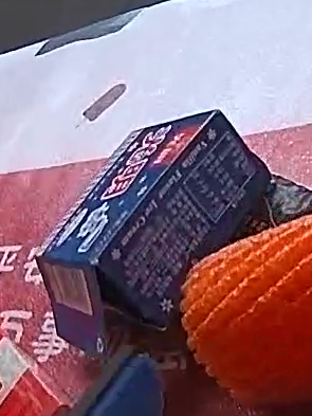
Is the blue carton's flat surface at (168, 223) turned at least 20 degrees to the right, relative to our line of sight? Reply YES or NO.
YES
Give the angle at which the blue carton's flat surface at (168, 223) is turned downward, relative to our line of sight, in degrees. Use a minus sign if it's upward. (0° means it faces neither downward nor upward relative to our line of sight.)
3
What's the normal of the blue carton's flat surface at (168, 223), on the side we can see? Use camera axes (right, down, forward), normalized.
[0.49, 0.03, -0.87]
